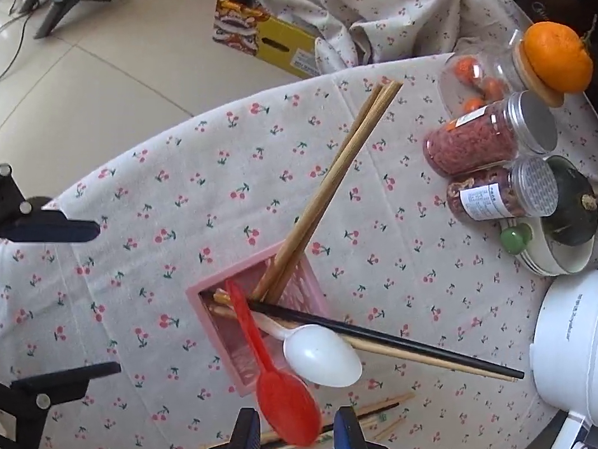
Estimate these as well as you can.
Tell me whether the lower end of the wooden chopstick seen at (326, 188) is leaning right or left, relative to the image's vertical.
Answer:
Left.
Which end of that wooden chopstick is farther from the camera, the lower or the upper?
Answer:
Lower.
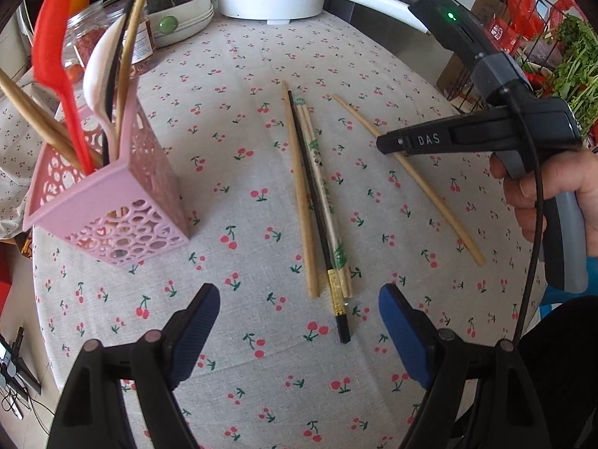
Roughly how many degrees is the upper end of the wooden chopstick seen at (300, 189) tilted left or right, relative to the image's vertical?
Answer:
Left by 8°.
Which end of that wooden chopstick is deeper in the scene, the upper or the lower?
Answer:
Upper.
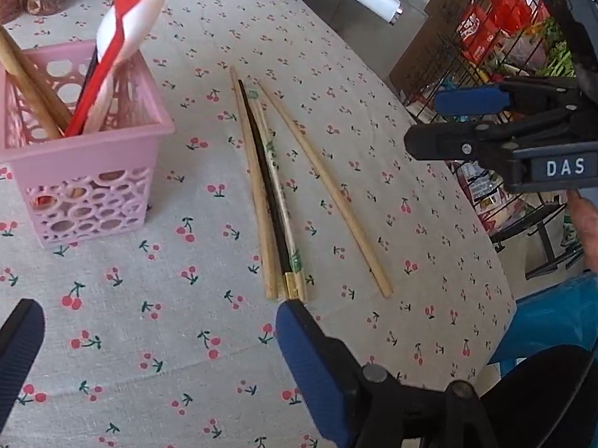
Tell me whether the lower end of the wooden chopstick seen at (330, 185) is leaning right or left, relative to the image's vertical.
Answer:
Right.
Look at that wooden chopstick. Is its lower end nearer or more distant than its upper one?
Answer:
Nearer.
